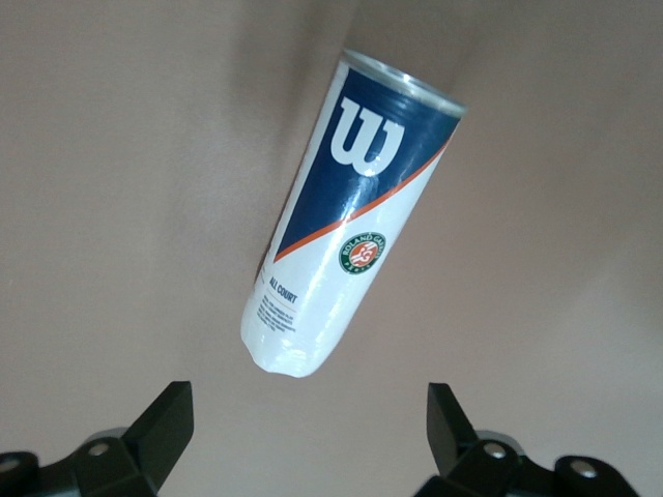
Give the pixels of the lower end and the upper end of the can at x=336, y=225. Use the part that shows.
x=275, y=374 and x=399, y=69
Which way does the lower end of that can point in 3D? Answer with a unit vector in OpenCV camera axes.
(-0.34, 0.82, 0.46)
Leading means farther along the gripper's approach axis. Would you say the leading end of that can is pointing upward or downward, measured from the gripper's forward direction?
down
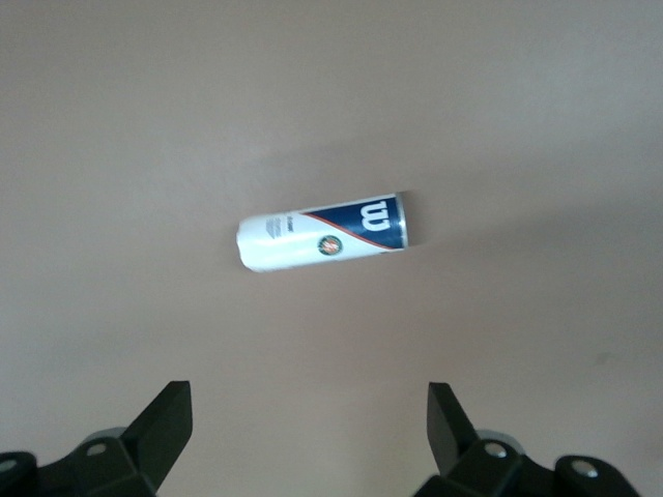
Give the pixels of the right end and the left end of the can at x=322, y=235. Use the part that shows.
x=405, y=220 and x=238, y=250
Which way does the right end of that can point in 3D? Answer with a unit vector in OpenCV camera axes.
(0.97, -0.18, -0.14)
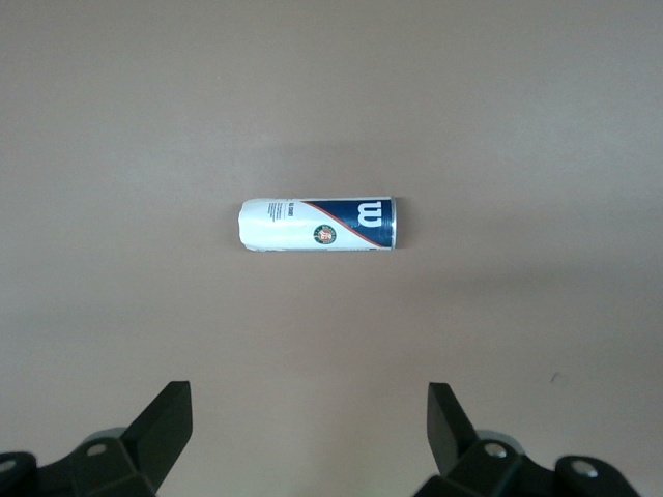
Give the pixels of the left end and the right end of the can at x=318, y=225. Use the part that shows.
x=239, y=227 and x=396, y=223
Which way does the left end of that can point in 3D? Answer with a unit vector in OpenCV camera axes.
(-1.00, 0.02, 0.08)
